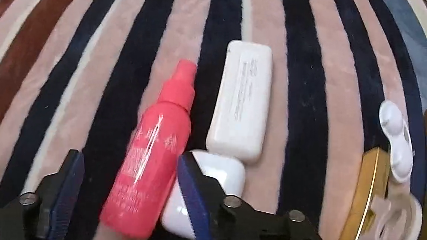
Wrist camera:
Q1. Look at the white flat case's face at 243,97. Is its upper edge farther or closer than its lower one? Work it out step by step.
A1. Normal (right, down, forward): [-0.04, -0.38, -0.92]
Result: Farther

